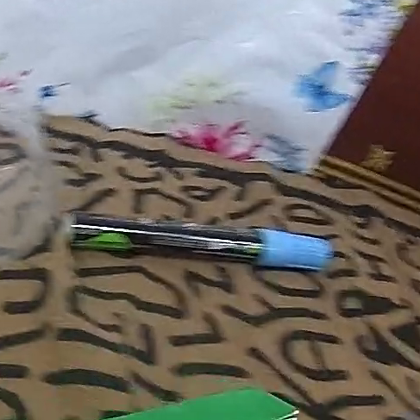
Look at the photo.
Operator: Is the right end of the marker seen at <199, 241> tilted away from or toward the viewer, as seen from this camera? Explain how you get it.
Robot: Ends: right <332, 255>; left <66, 231>
Axis, left to right (right, down, forward): x=0.89, y=0.10, z=0.44
Result: away
